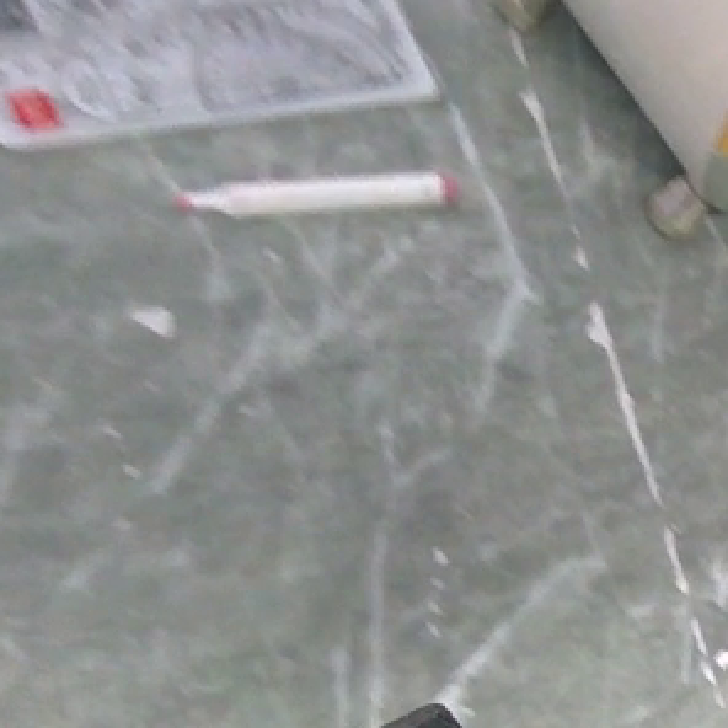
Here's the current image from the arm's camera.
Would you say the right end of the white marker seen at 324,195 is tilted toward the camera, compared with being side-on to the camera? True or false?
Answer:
false
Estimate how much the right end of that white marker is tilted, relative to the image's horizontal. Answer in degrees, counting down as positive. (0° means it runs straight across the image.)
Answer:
-3
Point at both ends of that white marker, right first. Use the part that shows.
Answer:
458,187 and 177,203
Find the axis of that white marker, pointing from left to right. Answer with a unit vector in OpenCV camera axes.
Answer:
[0.96, -0.18, 0.23]
